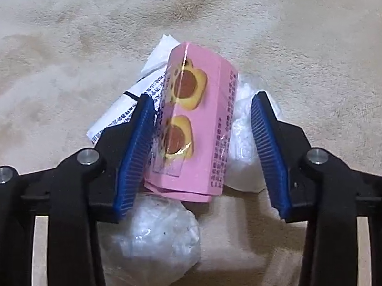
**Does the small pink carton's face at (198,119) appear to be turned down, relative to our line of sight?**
no

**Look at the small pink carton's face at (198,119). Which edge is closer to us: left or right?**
the left edge

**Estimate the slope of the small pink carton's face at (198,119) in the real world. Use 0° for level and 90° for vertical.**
29°

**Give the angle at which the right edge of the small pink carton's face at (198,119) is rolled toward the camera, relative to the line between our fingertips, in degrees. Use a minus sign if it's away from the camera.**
-23

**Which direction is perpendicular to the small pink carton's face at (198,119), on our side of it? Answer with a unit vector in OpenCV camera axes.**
[0.37, -0.15, -0.92]

